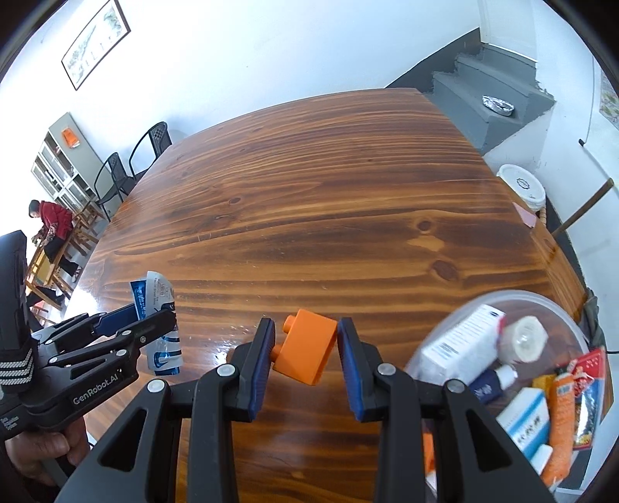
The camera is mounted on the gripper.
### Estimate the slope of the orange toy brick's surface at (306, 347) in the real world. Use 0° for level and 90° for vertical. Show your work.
Normal (right, down, forward): (-0.01, -0.47, -0.88)
Up: (-0.24, -0.59, -0.77)
Result: 16°

